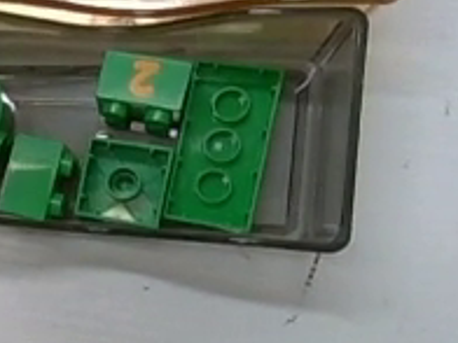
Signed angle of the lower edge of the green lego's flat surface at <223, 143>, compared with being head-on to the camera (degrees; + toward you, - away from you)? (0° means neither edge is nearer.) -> 8
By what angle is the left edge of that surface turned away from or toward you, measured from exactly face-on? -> Toward by 4 deg
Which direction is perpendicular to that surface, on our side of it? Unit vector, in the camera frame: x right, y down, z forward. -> [0.08, -0.10, -0.99]
